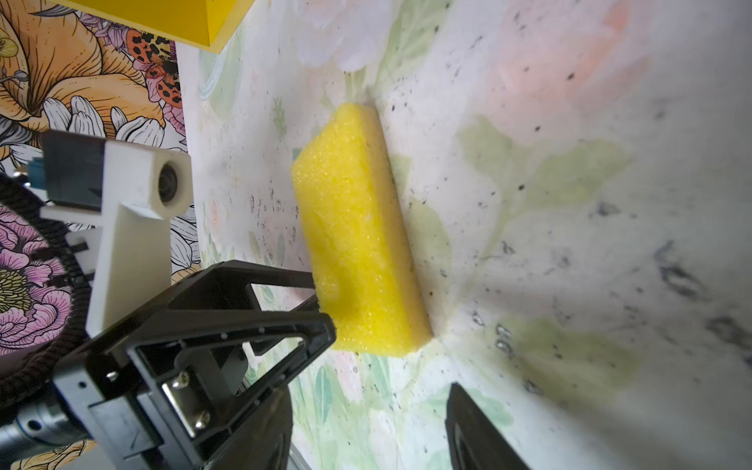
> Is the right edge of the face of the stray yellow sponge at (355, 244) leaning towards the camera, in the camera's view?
Yes
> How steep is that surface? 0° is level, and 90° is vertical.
3°
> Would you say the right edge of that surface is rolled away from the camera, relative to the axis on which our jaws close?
No
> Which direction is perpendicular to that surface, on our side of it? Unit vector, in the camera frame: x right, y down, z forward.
[-0.69, 0.08, -0.72]
